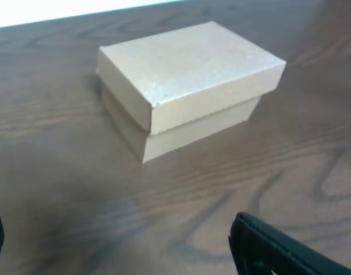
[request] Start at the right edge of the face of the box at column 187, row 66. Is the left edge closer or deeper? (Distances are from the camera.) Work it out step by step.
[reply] Normal (right, down, forward): (0.18, -0.67, -0.72)
Result: Closer.
